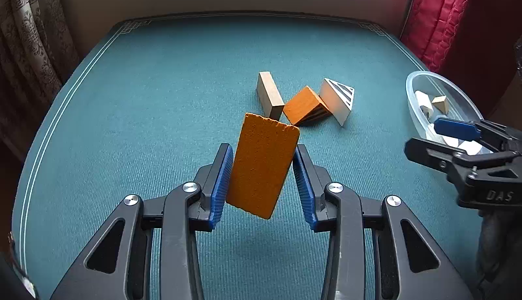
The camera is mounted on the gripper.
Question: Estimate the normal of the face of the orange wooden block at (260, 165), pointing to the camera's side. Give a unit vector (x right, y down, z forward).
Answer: x=-0.19, y=0.22, z=-0.96

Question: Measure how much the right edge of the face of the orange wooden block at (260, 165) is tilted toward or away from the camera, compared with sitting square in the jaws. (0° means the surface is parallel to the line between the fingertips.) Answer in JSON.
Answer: {"direction": "toward", "degrees": 12}

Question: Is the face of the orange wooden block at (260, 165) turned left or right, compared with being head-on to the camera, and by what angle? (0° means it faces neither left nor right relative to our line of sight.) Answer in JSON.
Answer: {"direction": "left", "degrees": 12}

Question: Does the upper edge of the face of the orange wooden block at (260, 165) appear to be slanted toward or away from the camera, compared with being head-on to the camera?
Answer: toward

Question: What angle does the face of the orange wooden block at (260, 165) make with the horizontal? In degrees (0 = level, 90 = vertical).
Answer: 46 degrees

